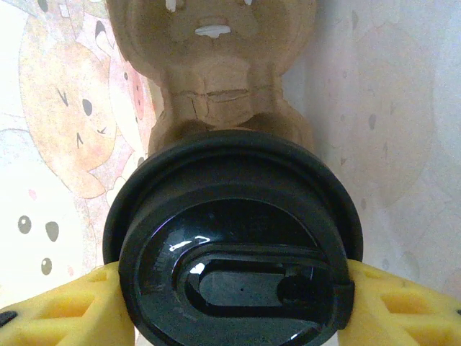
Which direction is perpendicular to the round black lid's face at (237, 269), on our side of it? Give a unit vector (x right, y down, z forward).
[-0.02, 0.24, -0.97]

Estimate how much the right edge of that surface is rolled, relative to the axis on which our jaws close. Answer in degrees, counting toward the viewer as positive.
1

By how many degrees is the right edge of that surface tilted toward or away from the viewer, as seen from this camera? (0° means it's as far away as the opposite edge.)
0 degrees

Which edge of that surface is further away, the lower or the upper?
lower

